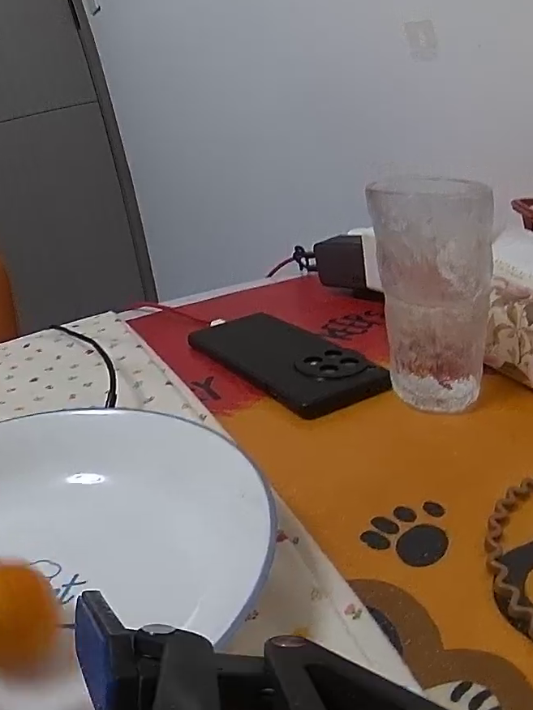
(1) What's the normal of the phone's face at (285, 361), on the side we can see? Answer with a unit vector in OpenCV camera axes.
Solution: x=-0.11, y=-0.91, z=-0.39
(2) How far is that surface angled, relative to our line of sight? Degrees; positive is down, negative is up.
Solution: -66
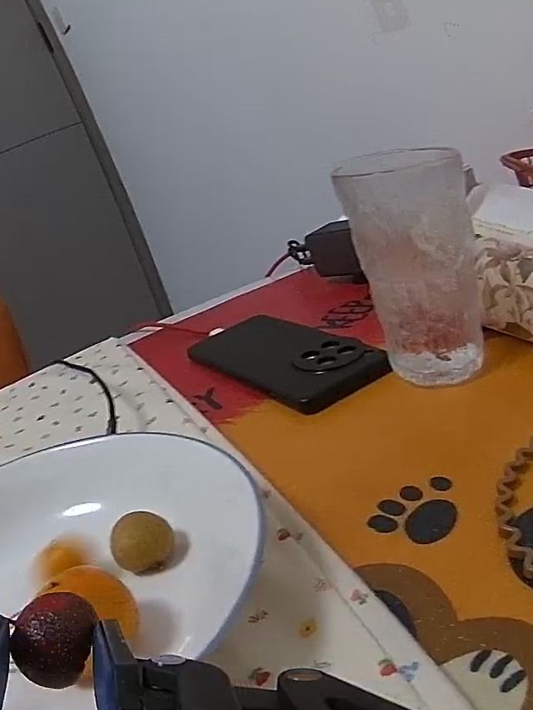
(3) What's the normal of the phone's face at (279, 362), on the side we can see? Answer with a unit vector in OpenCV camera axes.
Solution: x=-0.27, y=-0.89, z=-0.38
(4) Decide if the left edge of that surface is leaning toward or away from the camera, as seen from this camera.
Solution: away
